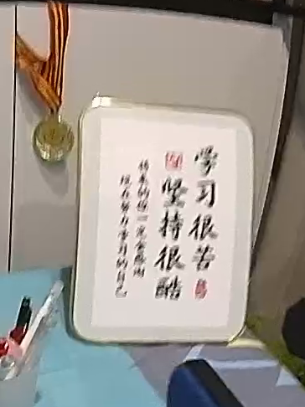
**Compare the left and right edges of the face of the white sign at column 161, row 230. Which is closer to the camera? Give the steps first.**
Normal (right, down, forward): x=0.26, y=-0.03, z=-0.96
Result: Left

